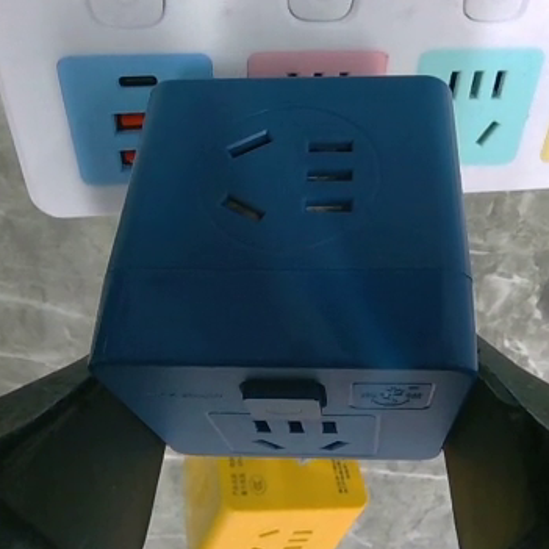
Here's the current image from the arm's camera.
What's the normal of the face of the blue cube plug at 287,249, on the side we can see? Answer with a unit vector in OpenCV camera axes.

(-0.09, -0.45, -0.89)

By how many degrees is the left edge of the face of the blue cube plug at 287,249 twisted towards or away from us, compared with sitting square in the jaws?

0 degrees

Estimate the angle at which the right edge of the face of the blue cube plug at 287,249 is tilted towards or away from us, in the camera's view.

5 degrees towards us

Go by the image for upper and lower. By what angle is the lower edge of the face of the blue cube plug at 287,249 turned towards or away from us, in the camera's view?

29 degrees towards us

